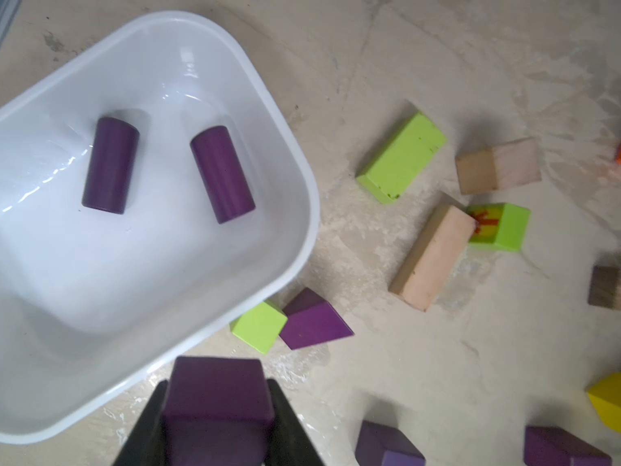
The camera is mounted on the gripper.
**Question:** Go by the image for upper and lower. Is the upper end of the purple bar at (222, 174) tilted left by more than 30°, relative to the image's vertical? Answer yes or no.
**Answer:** no

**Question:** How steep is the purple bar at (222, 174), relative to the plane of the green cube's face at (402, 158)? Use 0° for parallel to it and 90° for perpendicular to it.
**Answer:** 1°

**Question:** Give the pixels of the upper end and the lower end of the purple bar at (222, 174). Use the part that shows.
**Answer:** (206, 129) and (237, 217)

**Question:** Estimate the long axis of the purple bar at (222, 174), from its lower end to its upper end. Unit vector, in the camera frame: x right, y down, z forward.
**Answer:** [-0.32, -0.94, -0.12]

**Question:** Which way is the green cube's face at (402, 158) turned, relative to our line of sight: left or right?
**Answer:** right

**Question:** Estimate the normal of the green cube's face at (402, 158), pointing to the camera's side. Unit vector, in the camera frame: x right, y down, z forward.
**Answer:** [0.32, 0.02, -0.95]

